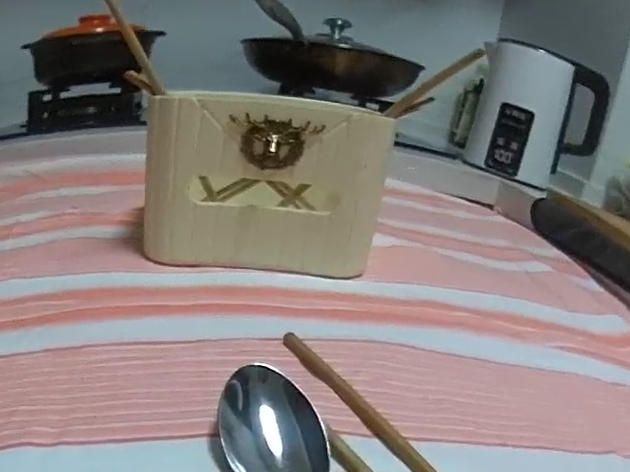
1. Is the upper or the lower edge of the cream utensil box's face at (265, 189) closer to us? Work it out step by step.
Normal (right, down, forward): [0.09, 0.29, -0.95]
Result: the upper edge
